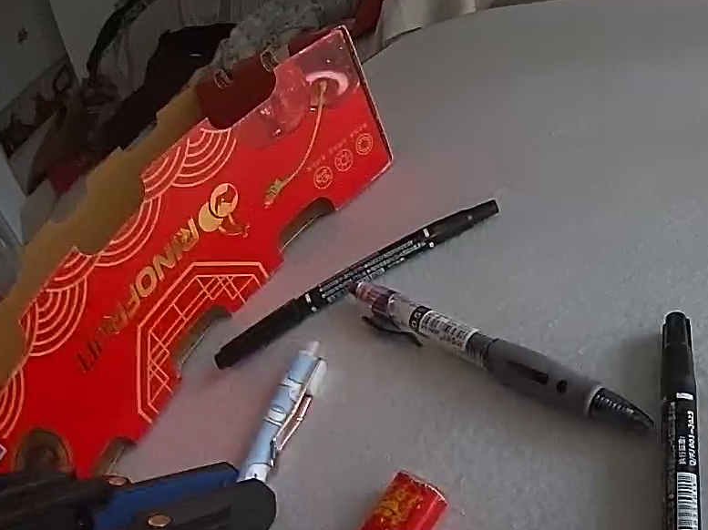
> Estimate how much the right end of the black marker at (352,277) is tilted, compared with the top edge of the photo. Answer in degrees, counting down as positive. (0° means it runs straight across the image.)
-30
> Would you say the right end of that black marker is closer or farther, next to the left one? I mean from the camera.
closer
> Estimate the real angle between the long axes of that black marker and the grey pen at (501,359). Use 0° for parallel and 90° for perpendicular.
62 degrees
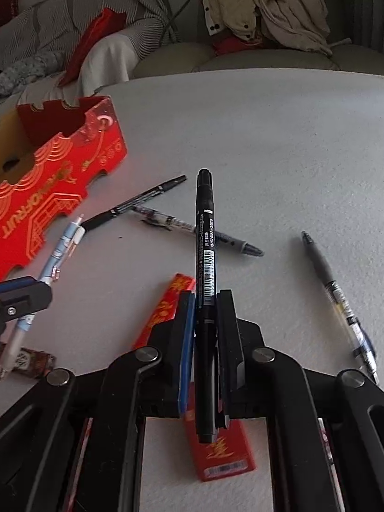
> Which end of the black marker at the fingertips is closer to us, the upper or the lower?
lower
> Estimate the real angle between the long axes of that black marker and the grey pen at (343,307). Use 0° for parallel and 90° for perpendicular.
16 degrees
